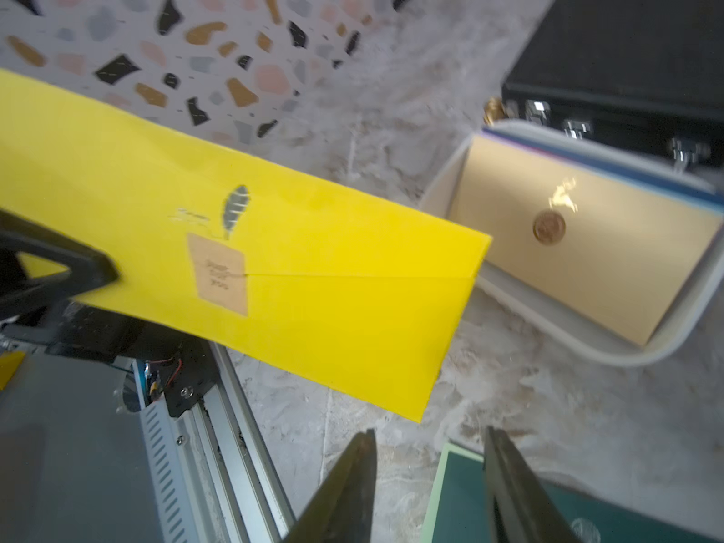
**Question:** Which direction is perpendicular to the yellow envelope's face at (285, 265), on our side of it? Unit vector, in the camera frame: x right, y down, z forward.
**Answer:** (-0.35, 0.39, -0.85)

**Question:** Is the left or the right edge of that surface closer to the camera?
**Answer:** The right edge

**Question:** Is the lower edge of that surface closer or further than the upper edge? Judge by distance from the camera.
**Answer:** Further

